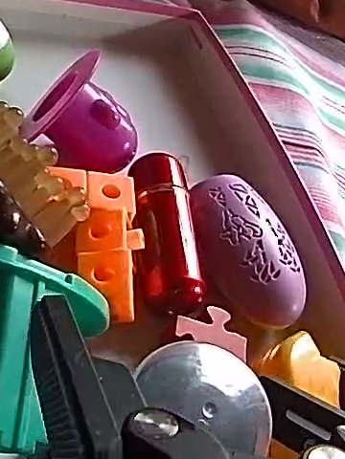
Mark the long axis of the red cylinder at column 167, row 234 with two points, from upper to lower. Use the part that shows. column 159, row 151 and column 173, row 316
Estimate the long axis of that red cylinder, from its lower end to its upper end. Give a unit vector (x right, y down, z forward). x=-0.09, y=-0.83, z=0.55
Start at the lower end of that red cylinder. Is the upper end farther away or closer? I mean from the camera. farther away
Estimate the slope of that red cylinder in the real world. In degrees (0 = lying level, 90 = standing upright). 5 deg
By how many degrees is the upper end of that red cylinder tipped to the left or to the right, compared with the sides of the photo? left by 5 deg
